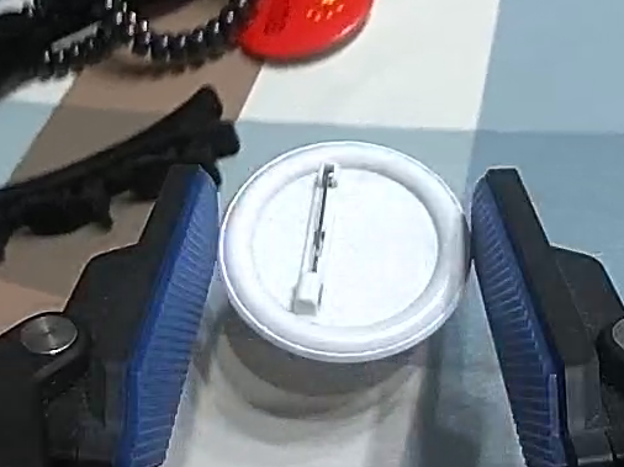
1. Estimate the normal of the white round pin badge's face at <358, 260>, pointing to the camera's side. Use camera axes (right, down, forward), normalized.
(-0.07, -0.49, -0.87)
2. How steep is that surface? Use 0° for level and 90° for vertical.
11 degrees.
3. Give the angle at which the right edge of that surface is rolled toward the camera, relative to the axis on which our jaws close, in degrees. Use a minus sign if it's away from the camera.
2
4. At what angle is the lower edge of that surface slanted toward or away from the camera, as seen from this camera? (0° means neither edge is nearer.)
Toward by 27 degrees.
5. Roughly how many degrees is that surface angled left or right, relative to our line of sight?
Left by 2 degrees.
